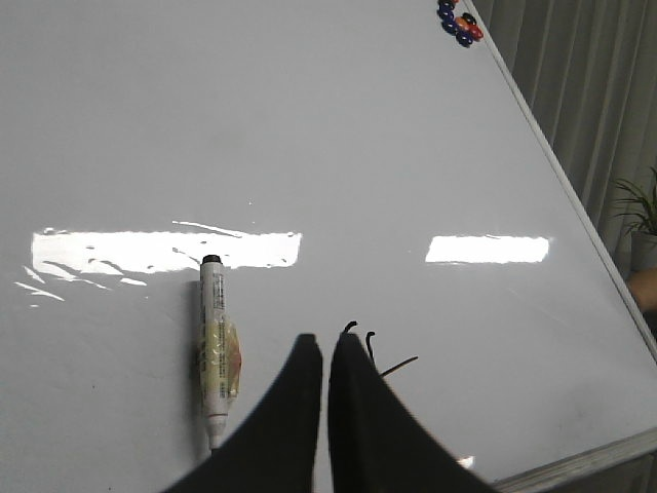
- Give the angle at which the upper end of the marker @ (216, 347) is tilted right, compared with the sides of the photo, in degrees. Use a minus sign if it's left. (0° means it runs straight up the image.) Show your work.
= Ends: upper (211, 255); lower (222, 448)
Result: -3
